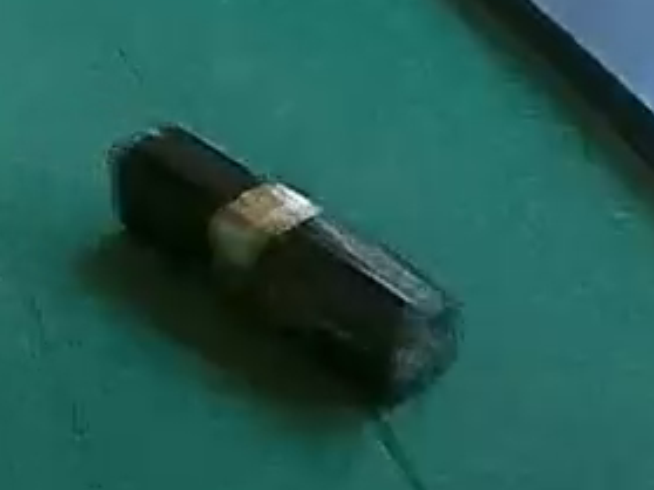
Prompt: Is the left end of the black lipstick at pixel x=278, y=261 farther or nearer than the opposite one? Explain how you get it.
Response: Ends: left x=114, y=148; right x=441, y=376
Axis, right to left (right, down, forward): [-0.71, -0.47, 0.53]
Result: Farther.

